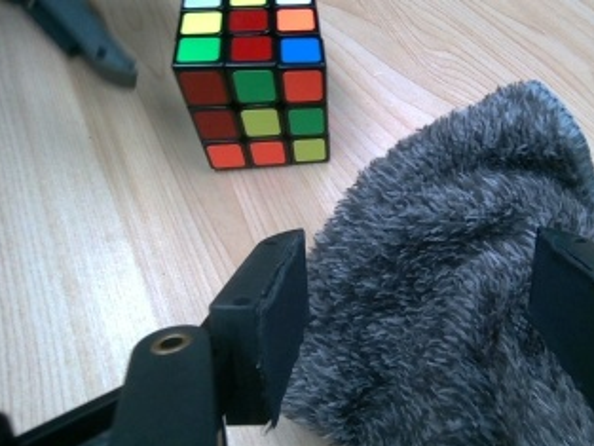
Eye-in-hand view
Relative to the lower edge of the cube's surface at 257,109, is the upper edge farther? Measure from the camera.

nope

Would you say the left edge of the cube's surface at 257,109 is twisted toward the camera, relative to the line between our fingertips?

yep

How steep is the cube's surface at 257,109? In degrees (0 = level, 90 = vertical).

88 deg

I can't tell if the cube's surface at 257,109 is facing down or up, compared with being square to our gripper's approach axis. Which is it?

down

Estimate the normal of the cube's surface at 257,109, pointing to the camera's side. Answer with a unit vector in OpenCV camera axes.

[0.06, 0.82, -0.57]

